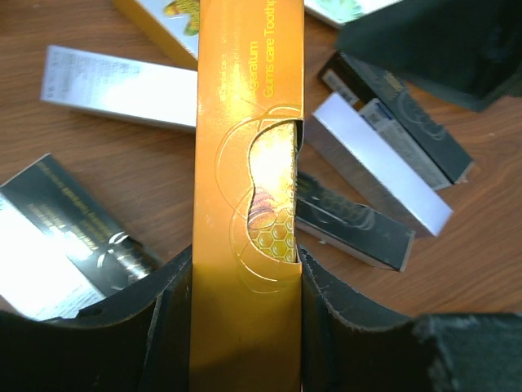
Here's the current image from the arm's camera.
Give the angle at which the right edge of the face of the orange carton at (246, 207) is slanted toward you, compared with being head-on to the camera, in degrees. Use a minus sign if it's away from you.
9

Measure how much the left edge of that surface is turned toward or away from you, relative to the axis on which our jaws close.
away by 6°

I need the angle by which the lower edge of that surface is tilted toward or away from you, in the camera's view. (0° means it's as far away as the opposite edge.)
toward by 2°

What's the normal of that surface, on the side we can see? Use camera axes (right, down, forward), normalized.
x=-0.11, y=-0.08, z=-0.99

